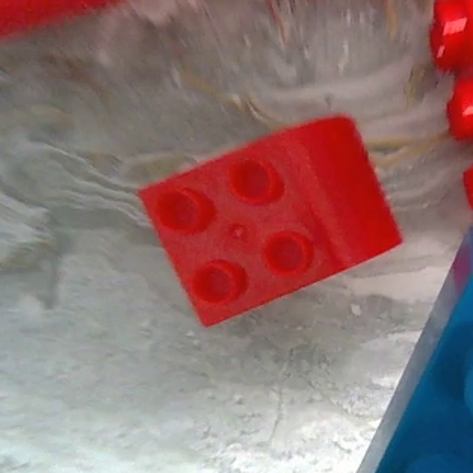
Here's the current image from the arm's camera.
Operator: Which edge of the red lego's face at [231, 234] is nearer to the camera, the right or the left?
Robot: The right edge.
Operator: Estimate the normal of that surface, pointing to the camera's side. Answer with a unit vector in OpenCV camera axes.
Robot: [-0.23, 0.02, -0.97]
